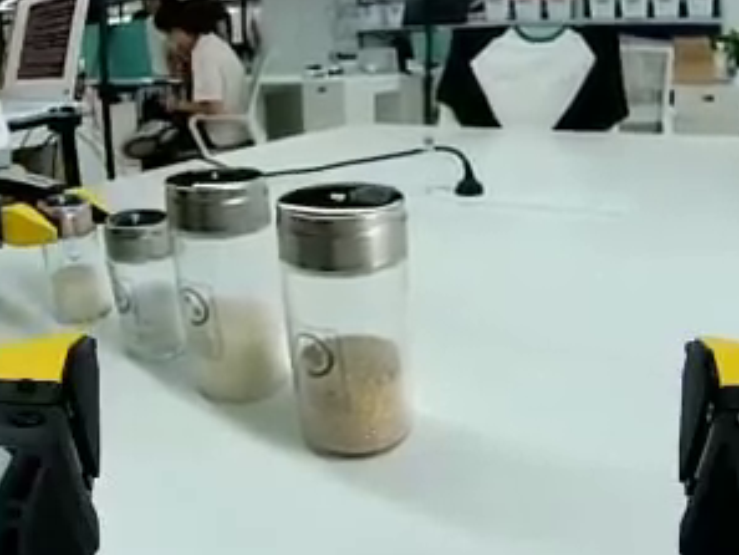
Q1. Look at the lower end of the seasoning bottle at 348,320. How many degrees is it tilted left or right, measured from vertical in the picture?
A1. Right by 7°.

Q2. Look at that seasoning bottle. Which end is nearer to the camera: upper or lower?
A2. The upper end.

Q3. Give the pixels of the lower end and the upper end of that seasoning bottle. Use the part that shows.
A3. 366,454 and 333,184

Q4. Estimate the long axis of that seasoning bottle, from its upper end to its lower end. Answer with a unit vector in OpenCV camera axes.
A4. x=0.08, y=0.90, z=0.43

